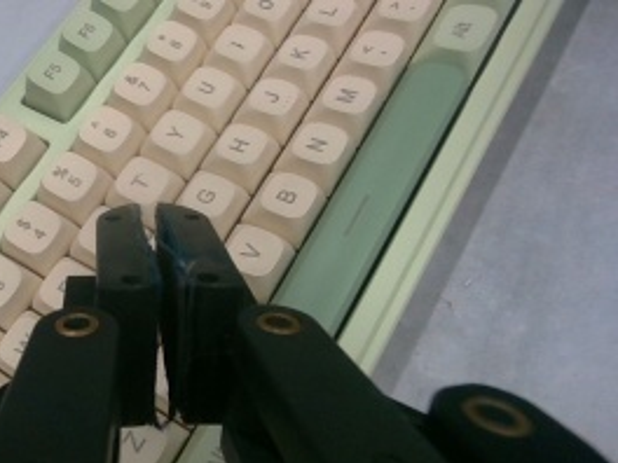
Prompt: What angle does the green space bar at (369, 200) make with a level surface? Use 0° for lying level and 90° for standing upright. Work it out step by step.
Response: Ends: lower (303, 317); upper (448, 62)
Axis, upper to lower (right, down, forward): x=-0.43, y=0.78, z=-0.46
Up: x=0.11, y=-0.47, z=-0.88
Result: 0 degrees.

